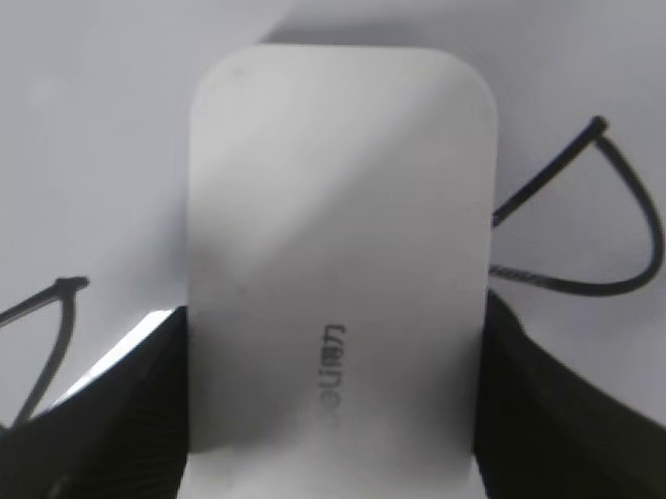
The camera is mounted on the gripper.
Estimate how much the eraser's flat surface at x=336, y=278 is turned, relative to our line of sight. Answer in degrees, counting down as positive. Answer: 10
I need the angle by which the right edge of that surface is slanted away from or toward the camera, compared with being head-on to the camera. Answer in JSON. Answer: {"direction": "toward", "degrees": 1}
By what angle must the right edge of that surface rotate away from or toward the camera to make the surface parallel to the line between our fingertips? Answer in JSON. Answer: {"turn": "away", "degrees": 3}
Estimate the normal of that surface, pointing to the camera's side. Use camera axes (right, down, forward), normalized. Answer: (-0.03, 0.12, -0.99)
